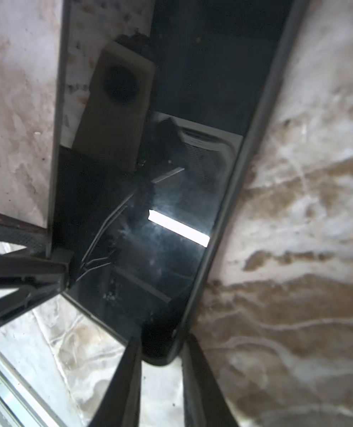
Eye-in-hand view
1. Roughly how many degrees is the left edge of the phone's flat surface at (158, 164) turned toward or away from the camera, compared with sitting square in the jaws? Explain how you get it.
Normal (right, down, forward): (-0.44, 0.18, -0.88)
Line between the fingertips: (1.00, 0.00, 0.06)
Result: away by 30°
